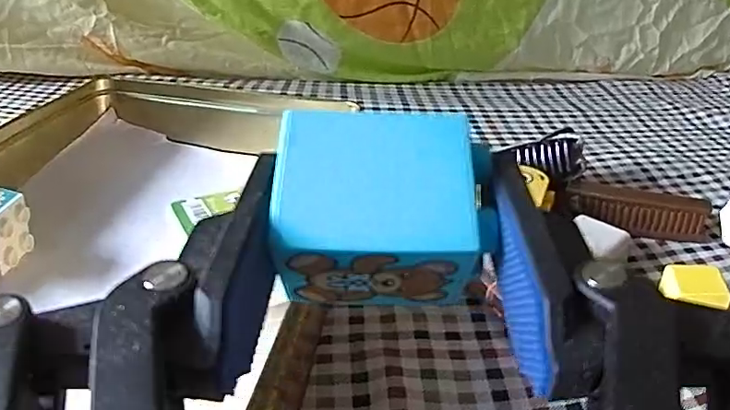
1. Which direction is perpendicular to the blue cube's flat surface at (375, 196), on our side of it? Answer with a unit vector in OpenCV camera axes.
(-0.01, -0.47, -0.88)
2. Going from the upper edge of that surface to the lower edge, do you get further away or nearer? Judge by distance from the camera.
Nearer.
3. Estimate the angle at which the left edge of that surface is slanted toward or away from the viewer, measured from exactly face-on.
0 degrees.
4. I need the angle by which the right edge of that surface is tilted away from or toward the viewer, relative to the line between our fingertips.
0 degrees.
